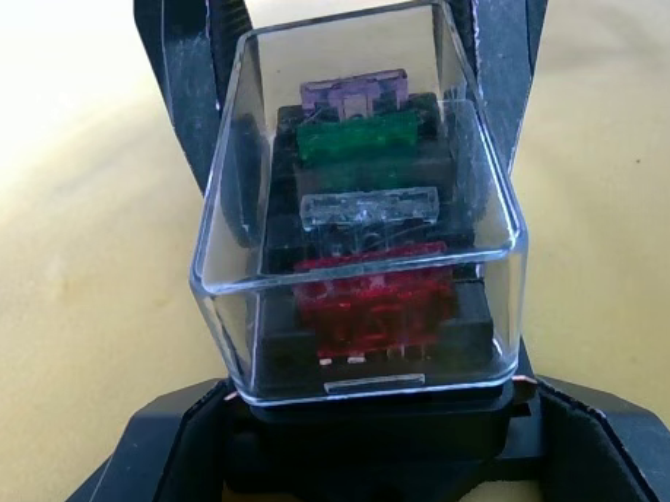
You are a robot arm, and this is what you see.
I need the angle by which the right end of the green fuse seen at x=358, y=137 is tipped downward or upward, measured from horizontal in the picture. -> 10° up
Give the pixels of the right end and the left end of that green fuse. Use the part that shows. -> x=420, y=125 and x=298, y=148
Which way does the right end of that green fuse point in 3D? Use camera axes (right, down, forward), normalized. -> x=0.99, y=-0.16, z=-0.02
